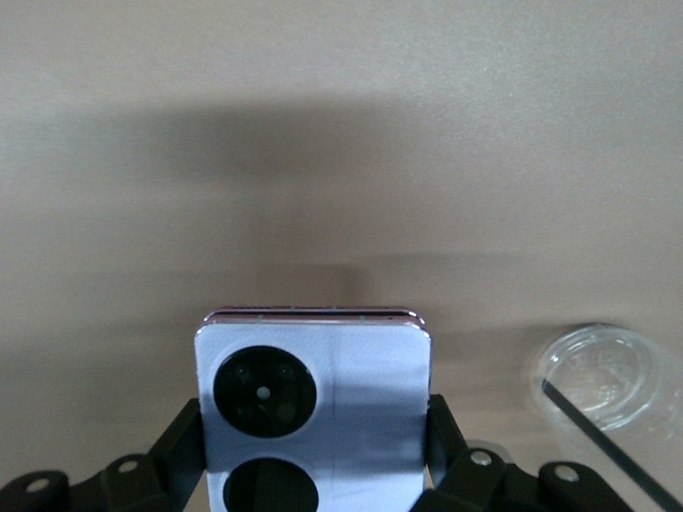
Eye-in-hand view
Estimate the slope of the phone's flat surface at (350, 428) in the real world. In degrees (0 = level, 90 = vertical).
8 degrees

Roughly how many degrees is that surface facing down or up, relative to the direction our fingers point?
Down by 5 degrees

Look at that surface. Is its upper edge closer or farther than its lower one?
Closer

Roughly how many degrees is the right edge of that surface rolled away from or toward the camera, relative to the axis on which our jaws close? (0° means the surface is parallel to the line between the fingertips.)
0 degrees

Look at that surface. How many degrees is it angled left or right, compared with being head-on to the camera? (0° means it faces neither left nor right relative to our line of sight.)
Right by 2 degrees

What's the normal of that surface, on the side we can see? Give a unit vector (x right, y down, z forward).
x=0.01, y=0.19, z=-0.98

